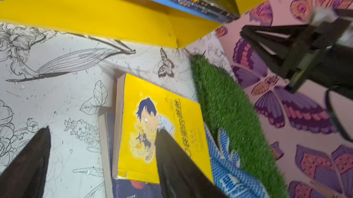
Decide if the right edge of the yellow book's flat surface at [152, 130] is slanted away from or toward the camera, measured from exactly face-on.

Away

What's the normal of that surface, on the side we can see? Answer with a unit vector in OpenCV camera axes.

(0.78, -0.19, -0.60)

